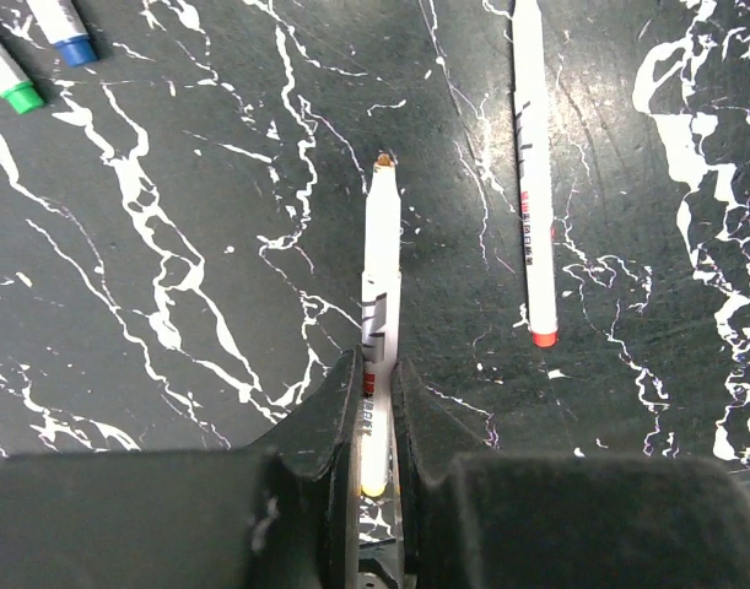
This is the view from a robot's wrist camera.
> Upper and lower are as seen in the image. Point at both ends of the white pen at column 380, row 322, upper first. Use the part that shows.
column 387, row 154 and column 373, row 496
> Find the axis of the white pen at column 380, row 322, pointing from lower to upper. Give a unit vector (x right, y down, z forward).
[0.03, -0.86, -0.50]
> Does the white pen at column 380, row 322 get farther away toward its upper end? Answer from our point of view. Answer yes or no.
No
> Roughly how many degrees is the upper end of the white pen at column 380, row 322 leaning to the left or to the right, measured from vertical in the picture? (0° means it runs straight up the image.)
To the right by 2 deg
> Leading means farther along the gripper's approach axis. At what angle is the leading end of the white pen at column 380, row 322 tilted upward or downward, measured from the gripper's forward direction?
Upward by 71 deg
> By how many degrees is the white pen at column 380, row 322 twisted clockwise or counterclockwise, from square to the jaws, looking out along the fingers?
Clockwise by 2 deg
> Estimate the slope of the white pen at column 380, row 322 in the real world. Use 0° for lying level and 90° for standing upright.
3 deg
